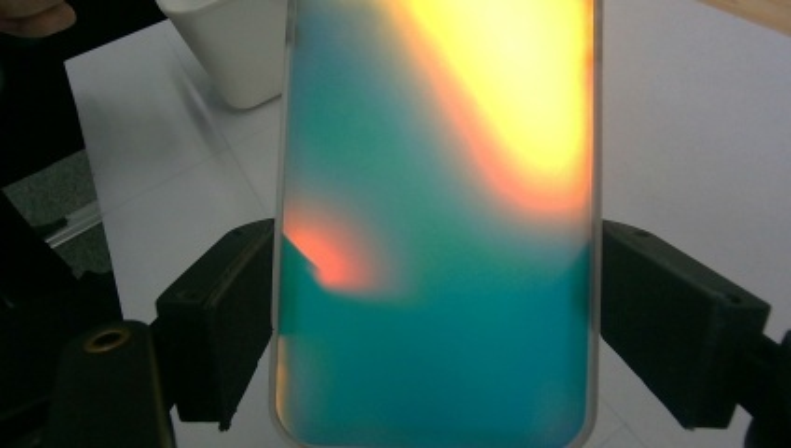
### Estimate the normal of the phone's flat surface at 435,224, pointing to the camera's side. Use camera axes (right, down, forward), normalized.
x=0.00, y=-0.03, z=-1.00

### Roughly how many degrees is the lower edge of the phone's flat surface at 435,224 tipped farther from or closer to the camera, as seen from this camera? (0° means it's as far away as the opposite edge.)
2 deg closer to the camera

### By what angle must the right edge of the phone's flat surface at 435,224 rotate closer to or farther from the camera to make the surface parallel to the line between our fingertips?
0 deg

